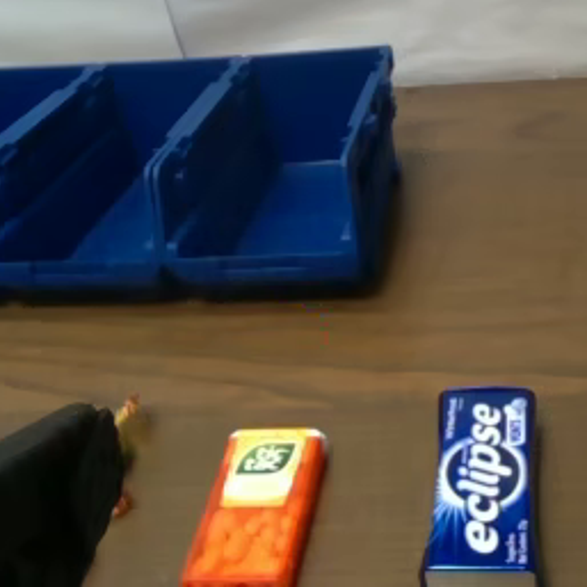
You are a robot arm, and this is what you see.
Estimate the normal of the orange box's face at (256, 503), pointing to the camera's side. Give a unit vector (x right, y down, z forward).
[-0.22, -0.75, -0.62]
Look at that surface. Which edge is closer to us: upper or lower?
Lower.
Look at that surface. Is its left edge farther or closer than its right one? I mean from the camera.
Farther.
